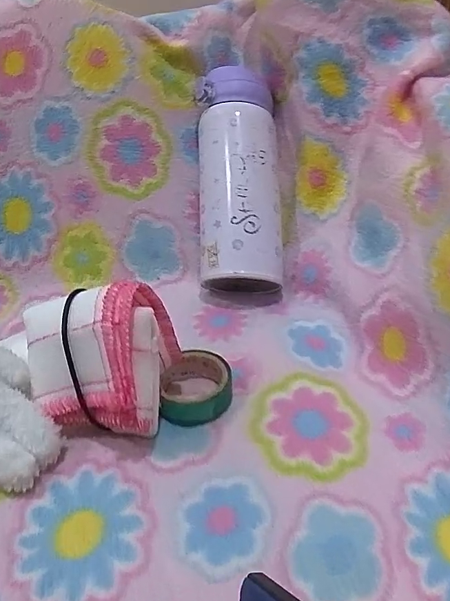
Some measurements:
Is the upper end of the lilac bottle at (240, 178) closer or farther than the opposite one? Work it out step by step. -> Ends: upper (231, 66); lower (244, 292)
Axis, lower to upper (right, down, forward): x=0.01, y=-0.98, z=0.21
Result: farther
